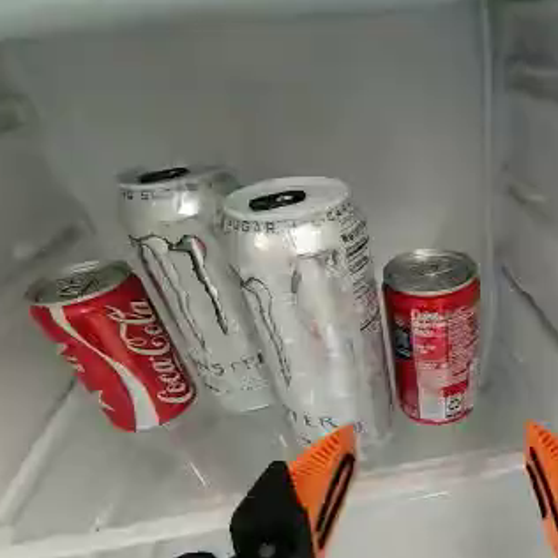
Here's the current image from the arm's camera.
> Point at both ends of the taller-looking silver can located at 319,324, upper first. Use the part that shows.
280,179 and 354,455
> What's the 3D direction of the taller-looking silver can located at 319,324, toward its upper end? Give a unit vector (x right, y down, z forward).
(-0.24, -0.89, -0.39)
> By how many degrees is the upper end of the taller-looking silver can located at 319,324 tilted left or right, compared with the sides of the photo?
15° left.
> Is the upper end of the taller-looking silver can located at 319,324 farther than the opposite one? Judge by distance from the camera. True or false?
False.
